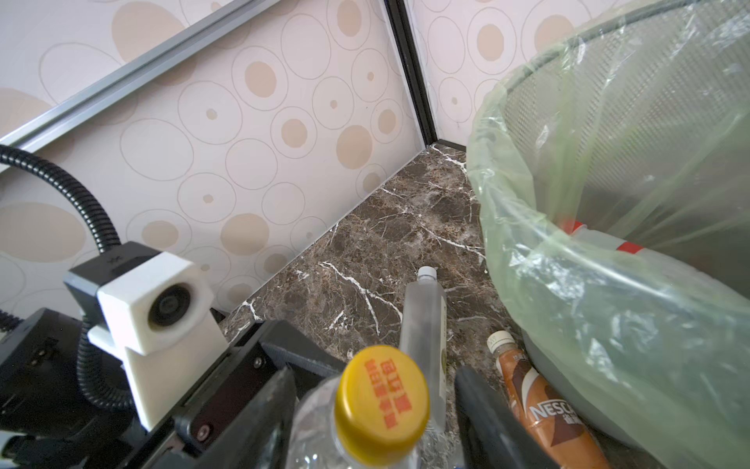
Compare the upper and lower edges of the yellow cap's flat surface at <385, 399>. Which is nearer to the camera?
the lower edge
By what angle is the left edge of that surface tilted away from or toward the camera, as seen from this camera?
toward the camera by 7°
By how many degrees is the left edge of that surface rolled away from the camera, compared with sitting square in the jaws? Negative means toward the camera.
-4
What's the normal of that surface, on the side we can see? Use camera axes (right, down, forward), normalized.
x=0.08, y=-0.68, z=-0.73
